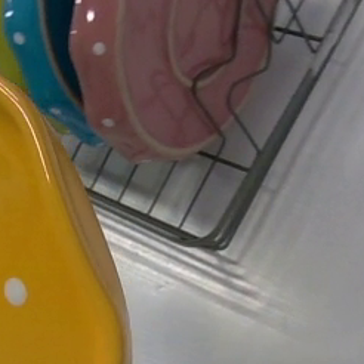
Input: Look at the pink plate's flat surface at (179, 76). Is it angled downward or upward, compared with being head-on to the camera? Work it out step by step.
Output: Normal (right, down, forward): (0.78, 0.30, -0.54)
Result: down
